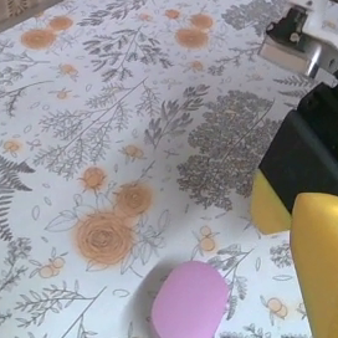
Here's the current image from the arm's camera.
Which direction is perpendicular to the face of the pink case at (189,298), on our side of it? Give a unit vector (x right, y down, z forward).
[0.09, -0.63, -0.77]
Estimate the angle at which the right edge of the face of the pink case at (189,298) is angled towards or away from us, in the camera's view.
Away by 8°
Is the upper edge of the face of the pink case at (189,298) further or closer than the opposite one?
Further
